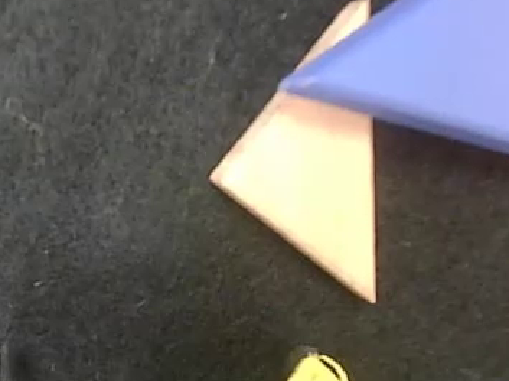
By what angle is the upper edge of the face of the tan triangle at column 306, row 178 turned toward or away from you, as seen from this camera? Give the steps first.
Normal (right, down, forward): x=0.27, y=0.12, z=-0.96
Result: 6° toward me.
